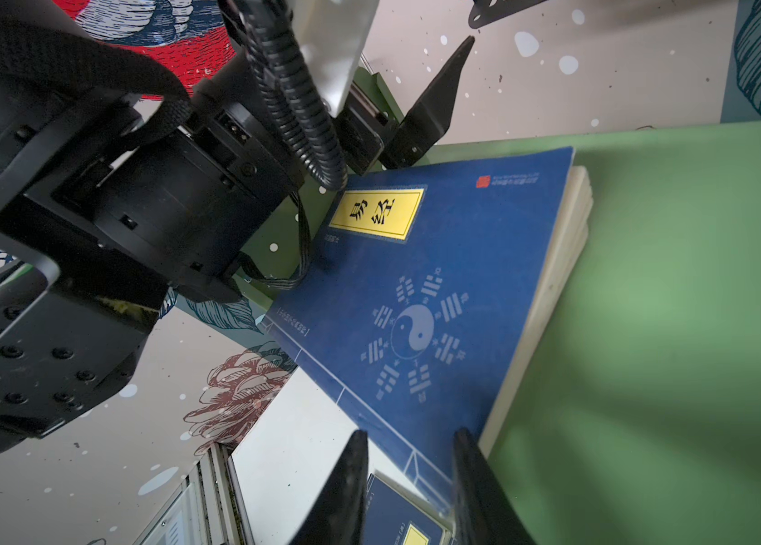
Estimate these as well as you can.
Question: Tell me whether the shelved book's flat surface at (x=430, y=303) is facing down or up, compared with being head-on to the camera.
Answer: Up

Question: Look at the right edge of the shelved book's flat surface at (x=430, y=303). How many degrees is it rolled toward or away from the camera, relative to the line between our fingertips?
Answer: 37 deg toward

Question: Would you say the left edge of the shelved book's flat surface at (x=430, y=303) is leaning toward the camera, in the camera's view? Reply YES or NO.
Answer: NO

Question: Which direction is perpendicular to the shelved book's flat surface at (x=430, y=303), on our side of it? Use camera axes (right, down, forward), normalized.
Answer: [-0.66, -0.42, -0.62]

